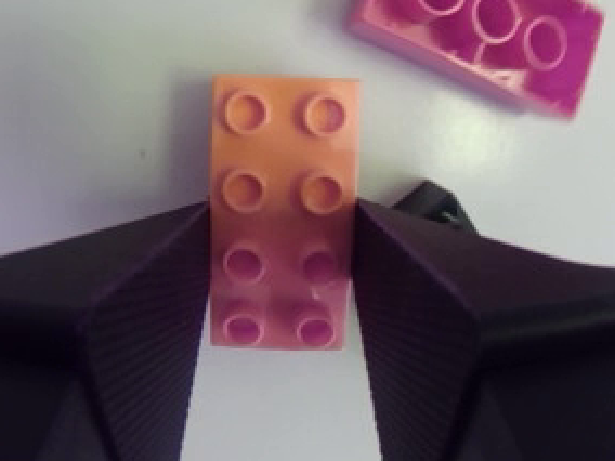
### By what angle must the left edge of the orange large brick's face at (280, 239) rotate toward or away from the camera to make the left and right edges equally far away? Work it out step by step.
Normal (right, down, forward): x=0.05, y=0.35, z=-0.93
Result: 0°

